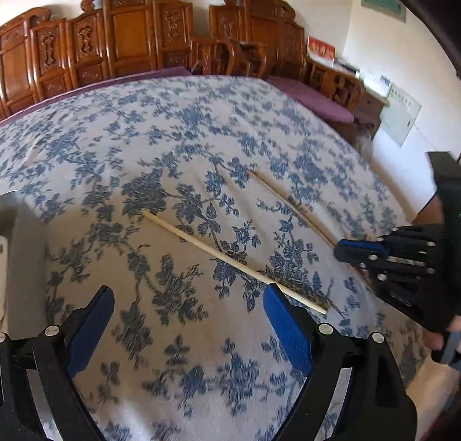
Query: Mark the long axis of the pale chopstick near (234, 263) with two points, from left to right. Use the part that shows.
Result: (142, 212) and (326, 312)
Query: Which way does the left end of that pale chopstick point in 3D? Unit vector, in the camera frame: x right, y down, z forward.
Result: [-0.89, -0.44, 0.13]
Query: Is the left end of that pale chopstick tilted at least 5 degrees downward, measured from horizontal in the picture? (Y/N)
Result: N
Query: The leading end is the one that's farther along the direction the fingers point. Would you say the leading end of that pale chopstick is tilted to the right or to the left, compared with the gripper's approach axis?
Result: left
